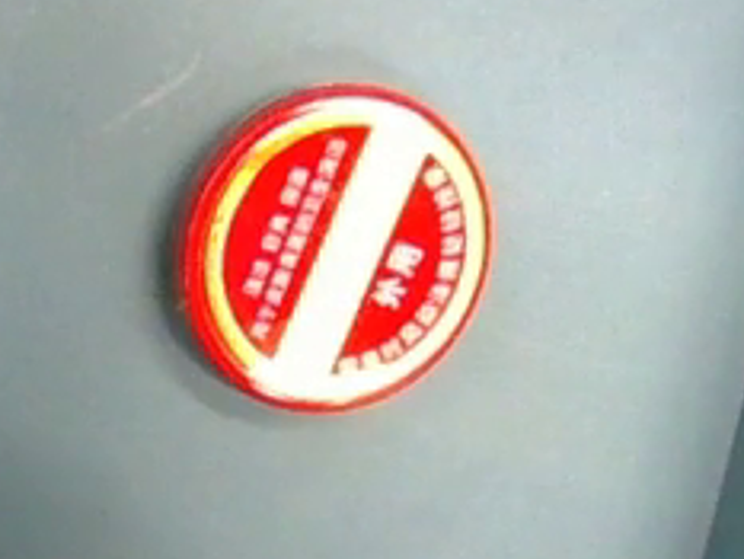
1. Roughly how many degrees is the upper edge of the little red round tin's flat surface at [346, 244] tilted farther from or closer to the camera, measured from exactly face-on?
closer by 4 deg
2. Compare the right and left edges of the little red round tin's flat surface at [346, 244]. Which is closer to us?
left
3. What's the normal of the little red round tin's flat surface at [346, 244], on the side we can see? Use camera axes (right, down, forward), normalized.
x=0.21, y=0.09, z=-0.97
